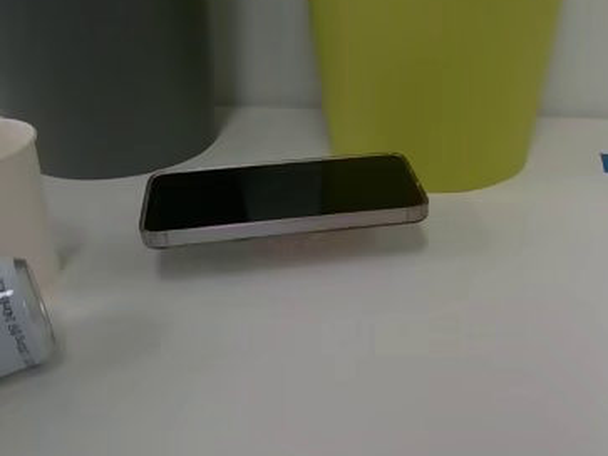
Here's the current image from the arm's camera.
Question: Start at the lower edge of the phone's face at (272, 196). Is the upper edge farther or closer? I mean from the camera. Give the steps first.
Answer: Normal (right, down, forward): [-0.08, -0.87, -0.49]
Result: Farther.

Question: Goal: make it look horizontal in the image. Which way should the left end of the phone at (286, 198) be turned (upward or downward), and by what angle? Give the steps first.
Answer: Ends: left (137, 214); right (426, 183)
Result: Turn it upward by 6°.

